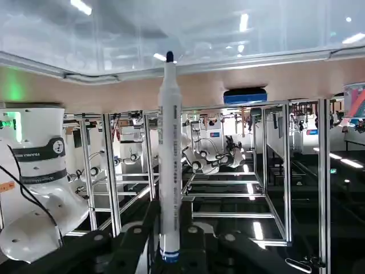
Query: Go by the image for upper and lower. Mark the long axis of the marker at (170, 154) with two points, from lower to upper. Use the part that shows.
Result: (170, 262) and (169, 51)
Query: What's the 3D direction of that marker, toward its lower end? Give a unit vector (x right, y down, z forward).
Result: x=0.00, y=0.99, z=0.10
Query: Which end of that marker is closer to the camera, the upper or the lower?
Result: Upper
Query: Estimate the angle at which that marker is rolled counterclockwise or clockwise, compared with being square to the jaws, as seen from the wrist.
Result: CW by 1°
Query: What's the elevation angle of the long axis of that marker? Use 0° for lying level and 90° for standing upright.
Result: 86°
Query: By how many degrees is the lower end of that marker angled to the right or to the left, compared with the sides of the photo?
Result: 0°
